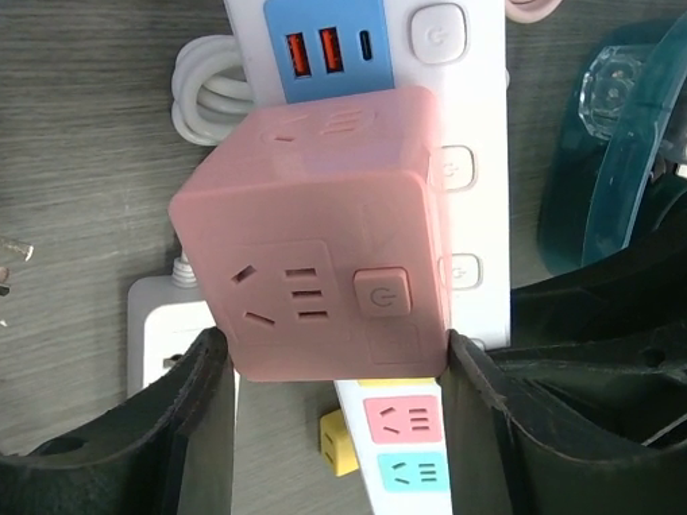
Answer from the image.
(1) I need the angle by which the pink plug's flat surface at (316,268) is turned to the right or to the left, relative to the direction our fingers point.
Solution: 6° to the left
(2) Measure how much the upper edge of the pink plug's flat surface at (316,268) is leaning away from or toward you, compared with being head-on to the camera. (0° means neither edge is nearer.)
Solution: 33° toward me
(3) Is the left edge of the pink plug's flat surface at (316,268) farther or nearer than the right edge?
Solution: farther
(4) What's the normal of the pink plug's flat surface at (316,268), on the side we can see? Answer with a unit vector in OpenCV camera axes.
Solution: (-0.11, 0.53, -0.84)
